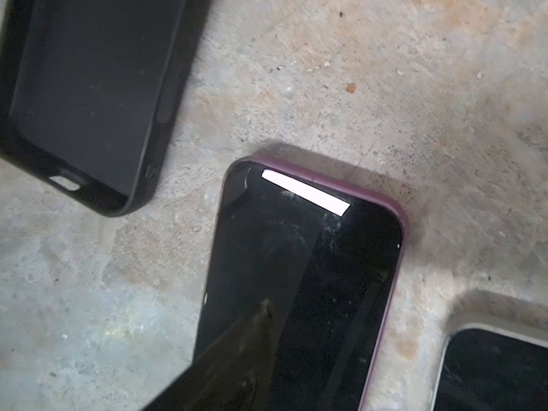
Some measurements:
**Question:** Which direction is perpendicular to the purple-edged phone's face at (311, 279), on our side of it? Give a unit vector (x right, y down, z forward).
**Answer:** x=-0.50, y=0.34, z=-0.79

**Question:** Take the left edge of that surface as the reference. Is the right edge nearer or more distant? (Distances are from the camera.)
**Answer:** Nearer.

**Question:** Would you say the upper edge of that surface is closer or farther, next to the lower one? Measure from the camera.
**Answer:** Closer.

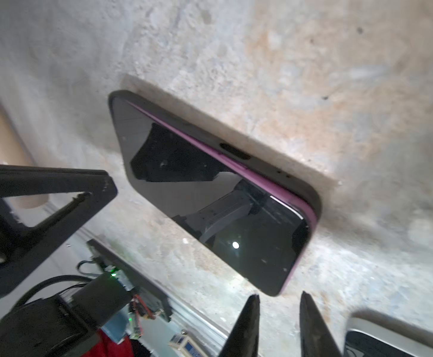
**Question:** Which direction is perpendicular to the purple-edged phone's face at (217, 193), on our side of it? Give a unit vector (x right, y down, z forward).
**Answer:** x=-0.69, y=0.39, z=-0.60

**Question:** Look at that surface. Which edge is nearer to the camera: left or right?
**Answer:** The right edge.

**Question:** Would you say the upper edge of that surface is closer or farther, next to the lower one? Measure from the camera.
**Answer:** Closer.

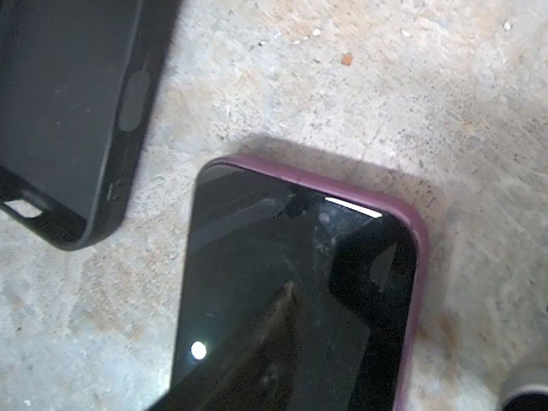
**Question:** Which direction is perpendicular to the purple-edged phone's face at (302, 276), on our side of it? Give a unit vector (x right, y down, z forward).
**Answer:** x=-0.62, y=0.29, z=-0.73

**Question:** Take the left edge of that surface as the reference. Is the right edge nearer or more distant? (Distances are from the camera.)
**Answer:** Nearer.

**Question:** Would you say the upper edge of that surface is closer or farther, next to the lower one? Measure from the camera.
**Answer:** Closer.

